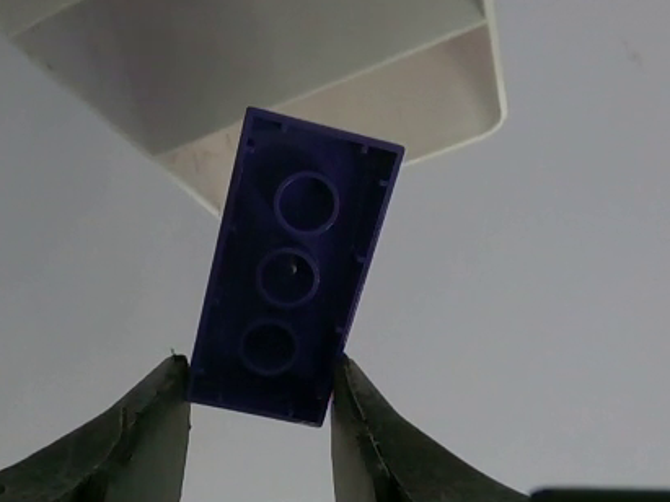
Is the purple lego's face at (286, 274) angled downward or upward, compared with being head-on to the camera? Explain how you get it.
Normal (right, down, forward): x=0.10, y=0.24, z=-0.96
Result: Down
